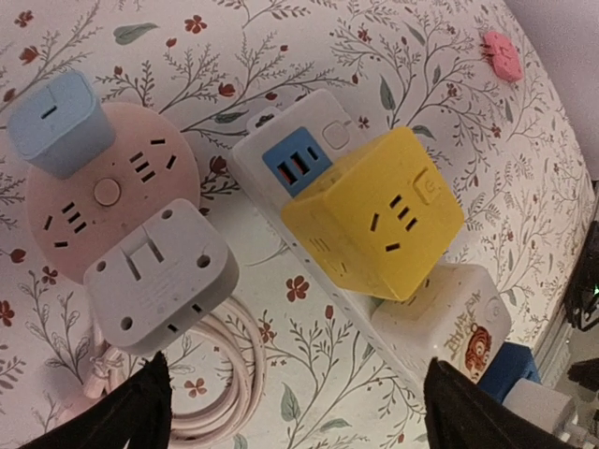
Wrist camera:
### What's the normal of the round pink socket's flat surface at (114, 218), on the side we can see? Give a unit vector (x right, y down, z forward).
[0.35, -0.07, -0.93]

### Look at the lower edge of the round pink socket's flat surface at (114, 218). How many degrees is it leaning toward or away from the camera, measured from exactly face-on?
toward by 5 degrees

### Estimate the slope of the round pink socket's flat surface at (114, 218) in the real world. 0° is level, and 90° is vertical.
0 degrees

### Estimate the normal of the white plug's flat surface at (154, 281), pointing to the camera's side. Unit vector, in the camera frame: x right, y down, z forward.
[-0.15, -0.60, -0.79]

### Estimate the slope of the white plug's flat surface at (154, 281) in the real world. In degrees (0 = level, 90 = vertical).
44 degrees

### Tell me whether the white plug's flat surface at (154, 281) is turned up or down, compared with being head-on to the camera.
up

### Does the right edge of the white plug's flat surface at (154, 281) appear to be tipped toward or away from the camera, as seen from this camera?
toward

